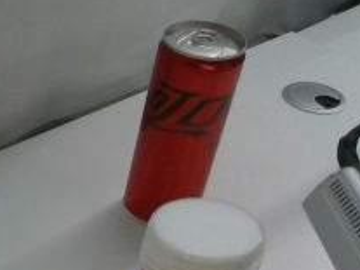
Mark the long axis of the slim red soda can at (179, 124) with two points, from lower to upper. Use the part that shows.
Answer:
(153, 221) and (206, 21)
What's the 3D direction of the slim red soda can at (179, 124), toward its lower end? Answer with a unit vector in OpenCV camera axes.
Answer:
[-0.20, 0.87, 0.44]
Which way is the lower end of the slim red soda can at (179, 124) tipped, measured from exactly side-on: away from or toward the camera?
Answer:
Away from the camera
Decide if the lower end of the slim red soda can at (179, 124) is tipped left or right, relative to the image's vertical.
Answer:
Left
